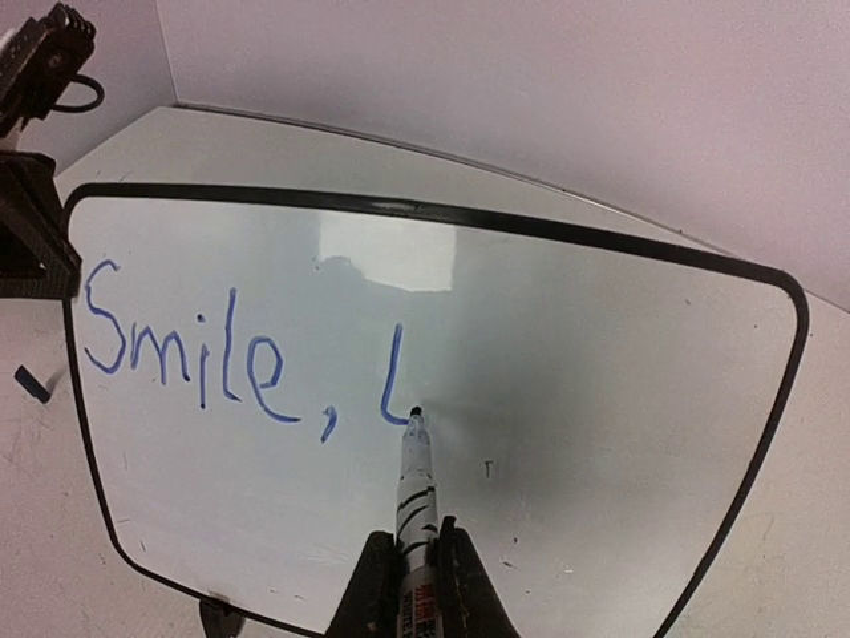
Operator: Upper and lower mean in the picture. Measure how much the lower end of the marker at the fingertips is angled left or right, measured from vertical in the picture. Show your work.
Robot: Ends: lower 416,637; upper 417,407
Result: 0 degrees.
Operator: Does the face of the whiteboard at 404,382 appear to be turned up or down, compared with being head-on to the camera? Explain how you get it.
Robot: Normal (right, down, forward): (-0.14, 0.24, -0.96)
Result: Down.
